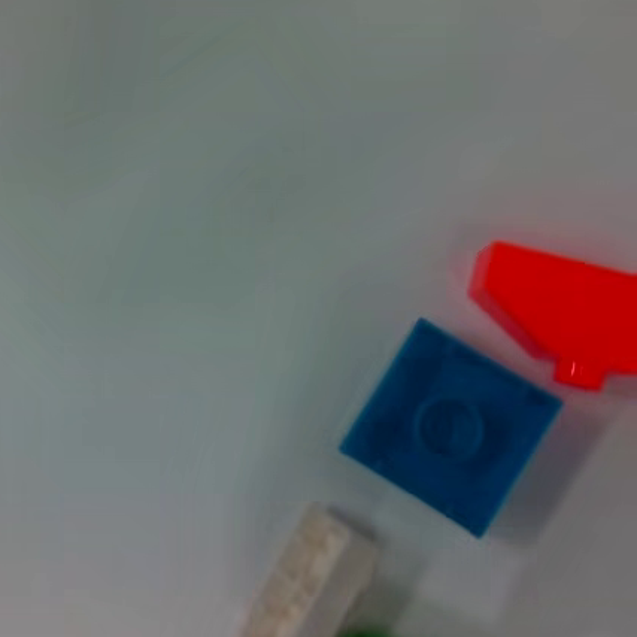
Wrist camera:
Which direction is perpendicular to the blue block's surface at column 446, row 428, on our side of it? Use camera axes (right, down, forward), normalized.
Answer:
(0.02, -0.08, -1.00)
